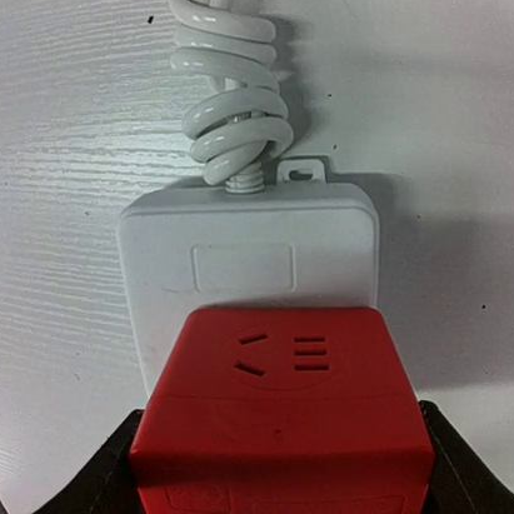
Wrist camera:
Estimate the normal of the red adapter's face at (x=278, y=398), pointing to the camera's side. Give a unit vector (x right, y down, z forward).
(-0.03, -0.93, -0.37)
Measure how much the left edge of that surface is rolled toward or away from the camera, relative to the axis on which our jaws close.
0 degrees
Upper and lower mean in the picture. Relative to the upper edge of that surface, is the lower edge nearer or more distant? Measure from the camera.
Nearer
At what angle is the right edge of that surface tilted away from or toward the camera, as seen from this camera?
Toward by 1 degree
